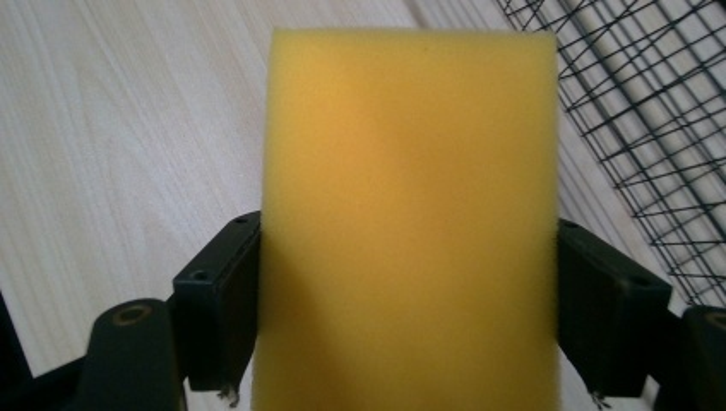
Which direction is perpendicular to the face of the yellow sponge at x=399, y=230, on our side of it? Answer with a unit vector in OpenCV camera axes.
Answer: (0.01, -0.04, -1.00)
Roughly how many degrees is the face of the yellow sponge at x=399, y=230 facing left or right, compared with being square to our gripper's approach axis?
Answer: 0 deg.
